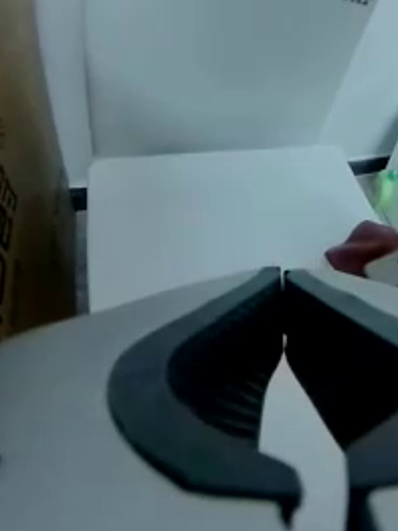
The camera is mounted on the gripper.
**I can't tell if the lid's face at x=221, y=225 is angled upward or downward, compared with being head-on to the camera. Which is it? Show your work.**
Normal (right, down, forward): [0.12, -0.31, -0.94]
Result: Up

